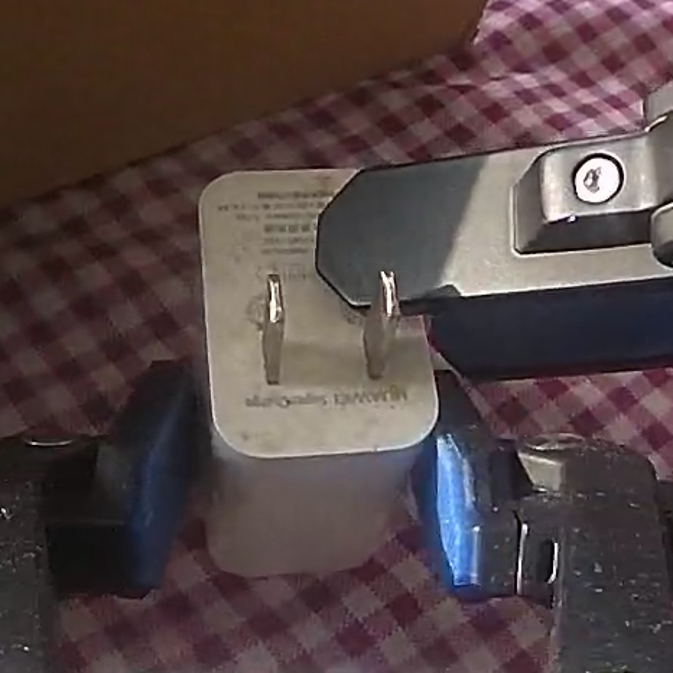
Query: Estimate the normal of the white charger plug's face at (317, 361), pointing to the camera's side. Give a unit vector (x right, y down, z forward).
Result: (0.05, -0.38, -0.92)
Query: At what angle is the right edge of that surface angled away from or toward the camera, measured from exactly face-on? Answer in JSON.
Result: {"direction": "away", "degrees": 2}
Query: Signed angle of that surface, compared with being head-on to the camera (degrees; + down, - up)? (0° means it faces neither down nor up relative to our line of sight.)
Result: -21
